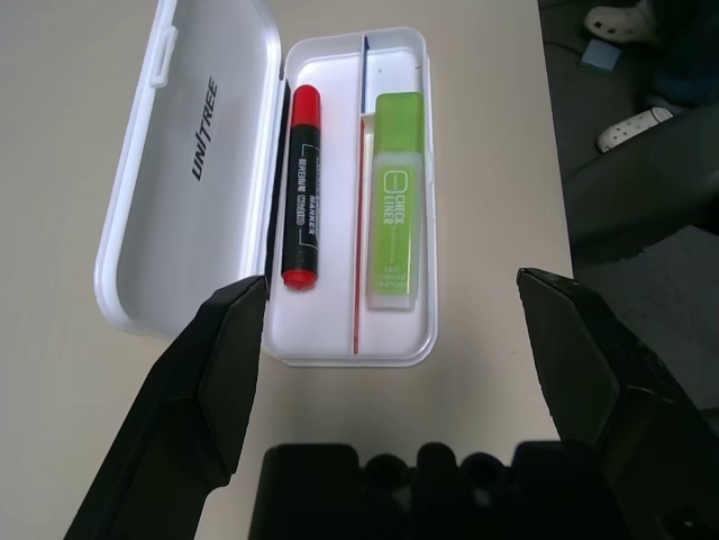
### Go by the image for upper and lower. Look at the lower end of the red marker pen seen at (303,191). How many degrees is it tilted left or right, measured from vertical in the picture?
Left by 2 degrees.

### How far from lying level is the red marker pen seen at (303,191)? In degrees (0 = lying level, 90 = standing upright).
0 degrees.

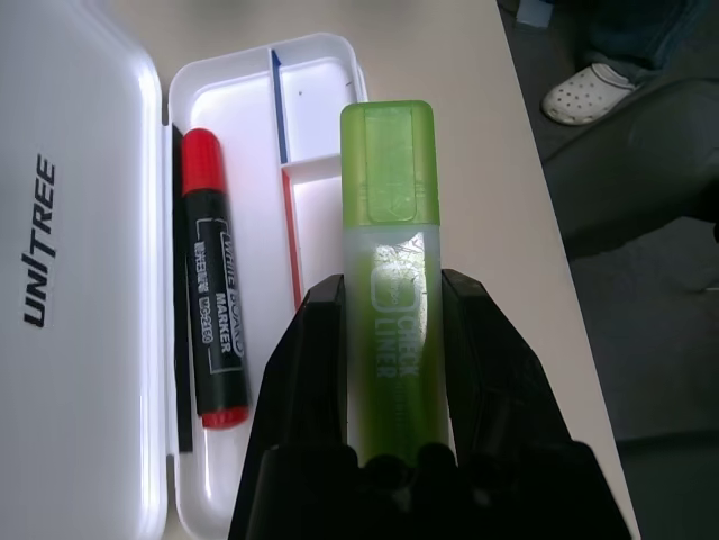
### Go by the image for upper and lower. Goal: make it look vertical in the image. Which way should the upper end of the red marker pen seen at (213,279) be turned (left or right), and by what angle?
Turn it right by 6 degrees.

